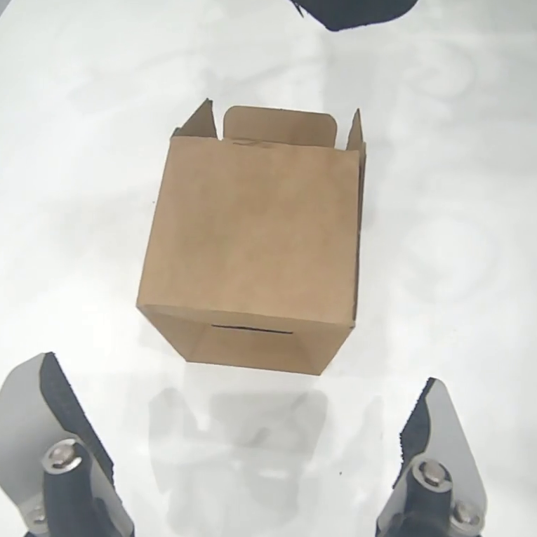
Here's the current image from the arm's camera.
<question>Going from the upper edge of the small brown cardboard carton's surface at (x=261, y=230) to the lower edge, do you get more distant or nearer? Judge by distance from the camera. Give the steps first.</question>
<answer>Normal (right, down, forward): [0.02, -0.50, -0.86]
Result: nearer</answer>
